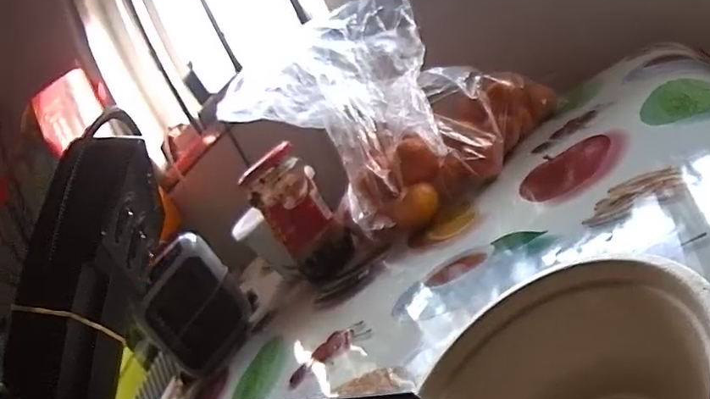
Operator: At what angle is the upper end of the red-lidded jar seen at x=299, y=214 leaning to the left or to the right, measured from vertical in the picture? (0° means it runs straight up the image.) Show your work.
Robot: Ends: upper x=263, y=156; lower x=338, y=272
Result: left by 33 degrees
